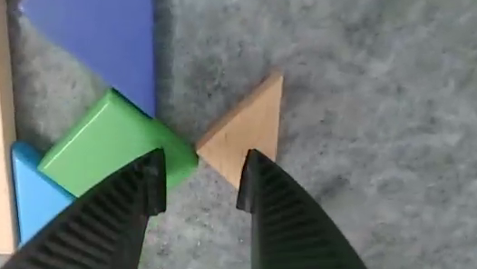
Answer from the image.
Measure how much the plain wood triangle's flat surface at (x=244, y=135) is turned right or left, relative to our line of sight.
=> right by 6 degrees
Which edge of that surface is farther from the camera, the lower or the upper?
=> the lower edge
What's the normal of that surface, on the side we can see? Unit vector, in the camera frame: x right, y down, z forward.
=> (0.08, 0.42, -0.90)
